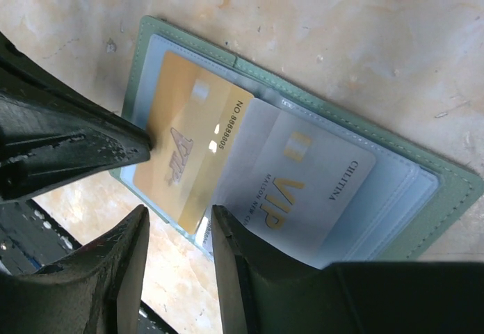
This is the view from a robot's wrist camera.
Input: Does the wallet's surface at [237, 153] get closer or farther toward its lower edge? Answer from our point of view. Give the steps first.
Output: Normal (right, down, forward): [-0.44, 0.20, -0.87]
Result: farther
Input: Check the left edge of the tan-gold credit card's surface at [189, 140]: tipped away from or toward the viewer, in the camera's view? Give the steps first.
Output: Normal (right, down, forward): [-0.46, 0.21, -0.86]
Result: away from the viewer
